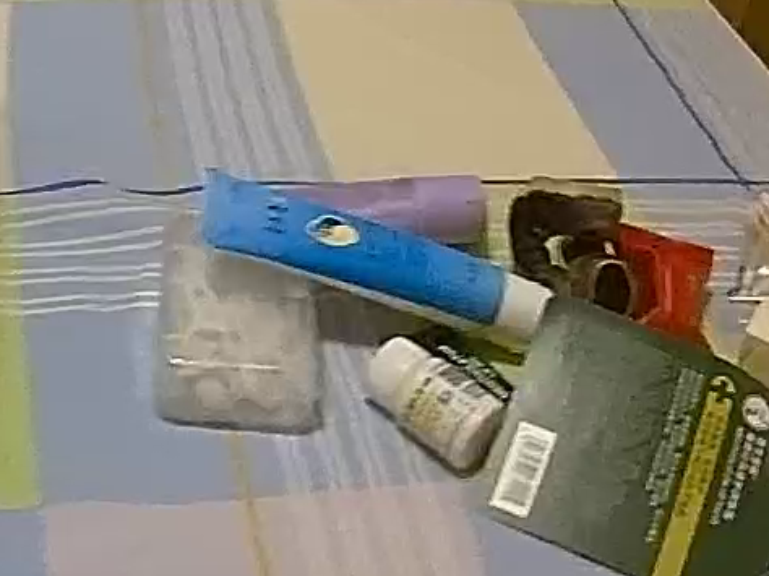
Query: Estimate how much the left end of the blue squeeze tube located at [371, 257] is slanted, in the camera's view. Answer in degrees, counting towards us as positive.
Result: 6
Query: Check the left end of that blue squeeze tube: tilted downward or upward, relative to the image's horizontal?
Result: up
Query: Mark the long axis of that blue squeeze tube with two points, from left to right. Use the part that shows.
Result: [196, 200] and [542, 320]
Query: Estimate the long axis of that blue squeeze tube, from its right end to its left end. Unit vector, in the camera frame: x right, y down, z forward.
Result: (-0.94, -0.32, -0.12)
